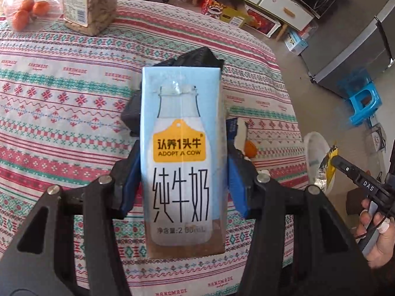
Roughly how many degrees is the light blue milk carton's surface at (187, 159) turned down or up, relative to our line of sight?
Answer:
down by 4°
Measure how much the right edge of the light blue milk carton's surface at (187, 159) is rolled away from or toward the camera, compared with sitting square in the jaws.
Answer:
away by 4°
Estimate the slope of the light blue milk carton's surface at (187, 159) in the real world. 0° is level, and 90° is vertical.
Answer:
22°
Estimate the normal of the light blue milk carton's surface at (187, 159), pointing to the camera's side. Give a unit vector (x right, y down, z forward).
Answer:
[0.17, 0.00, -0.99]
